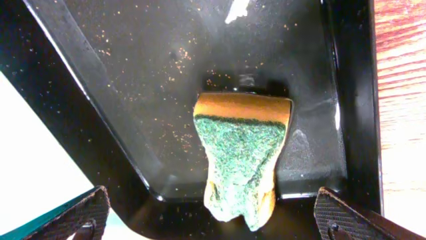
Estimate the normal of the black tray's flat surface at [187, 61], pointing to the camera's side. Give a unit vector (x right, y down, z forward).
(-0.24, 0.50, -0.83)
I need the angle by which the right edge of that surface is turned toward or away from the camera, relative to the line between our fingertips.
14 degrees toward the camera
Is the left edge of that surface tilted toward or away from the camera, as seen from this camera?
Away from the camera
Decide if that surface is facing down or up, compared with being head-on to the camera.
Down
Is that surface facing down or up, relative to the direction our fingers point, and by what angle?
7 degrees down
